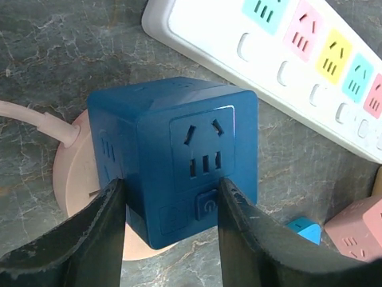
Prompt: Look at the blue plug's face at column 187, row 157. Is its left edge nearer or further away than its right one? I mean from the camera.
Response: nearer

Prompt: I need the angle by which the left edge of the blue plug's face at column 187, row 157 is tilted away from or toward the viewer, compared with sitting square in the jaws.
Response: 30 deg toward

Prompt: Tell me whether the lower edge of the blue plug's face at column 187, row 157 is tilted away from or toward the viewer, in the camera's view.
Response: away

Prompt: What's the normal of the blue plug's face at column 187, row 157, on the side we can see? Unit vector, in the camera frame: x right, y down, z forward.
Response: [0.54, 0.25, -0.80]

